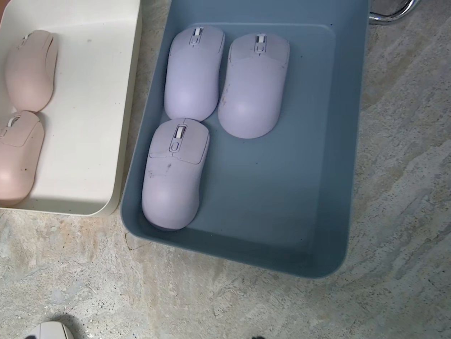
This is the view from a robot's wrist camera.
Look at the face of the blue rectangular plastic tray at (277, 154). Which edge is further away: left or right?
right
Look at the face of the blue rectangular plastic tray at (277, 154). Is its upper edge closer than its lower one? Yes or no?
no
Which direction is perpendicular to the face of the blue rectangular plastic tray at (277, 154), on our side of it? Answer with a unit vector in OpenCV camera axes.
[0.12, -0.36, -0.92]
